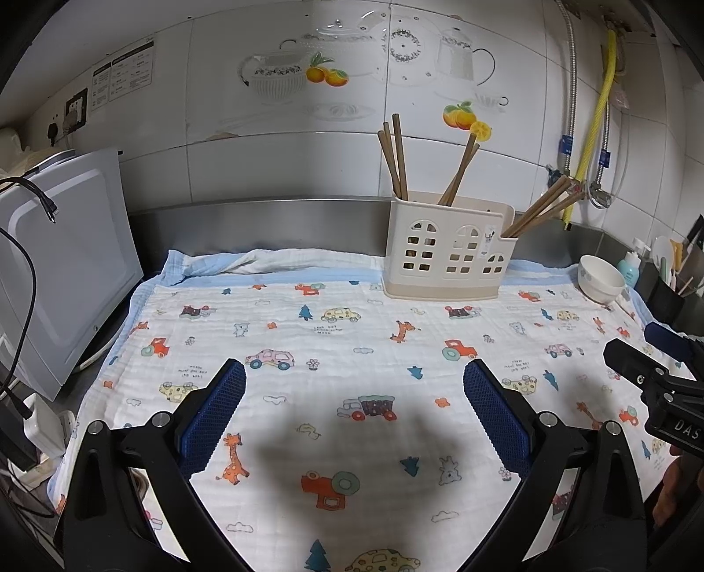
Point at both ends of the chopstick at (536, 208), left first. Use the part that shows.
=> (503, 238) and (568, 177)
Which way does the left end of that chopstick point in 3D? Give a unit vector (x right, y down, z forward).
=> x=-0.34, y=0.47, z=0.82
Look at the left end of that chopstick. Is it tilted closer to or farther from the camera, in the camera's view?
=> Farther
